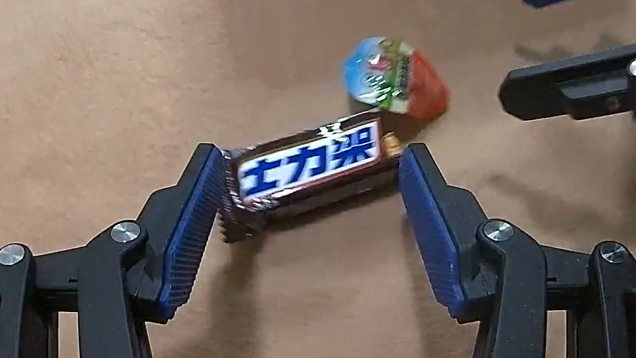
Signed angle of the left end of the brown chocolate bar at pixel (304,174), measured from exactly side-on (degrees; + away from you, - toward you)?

-5

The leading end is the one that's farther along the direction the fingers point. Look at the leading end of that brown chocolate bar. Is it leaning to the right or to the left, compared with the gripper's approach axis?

To the right

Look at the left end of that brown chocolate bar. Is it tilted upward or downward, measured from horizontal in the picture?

Downward

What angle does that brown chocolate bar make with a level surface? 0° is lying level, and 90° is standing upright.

3°

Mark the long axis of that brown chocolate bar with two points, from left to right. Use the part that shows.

(212,210) and (395,133)

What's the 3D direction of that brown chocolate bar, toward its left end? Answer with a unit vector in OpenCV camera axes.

x=-0.91, y=0.40, z=-0.11

